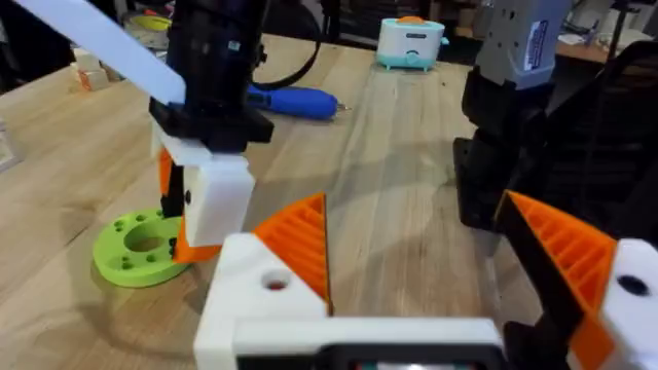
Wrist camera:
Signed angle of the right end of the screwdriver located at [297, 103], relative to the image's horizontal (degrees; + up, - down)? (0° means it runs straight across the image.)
-5
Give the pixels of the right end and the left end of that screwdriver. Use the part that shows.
[346, 107] and [247, 98]
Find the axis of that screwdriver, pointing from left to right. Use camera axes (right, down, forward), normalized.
(0.99, 0.10, -0.05)
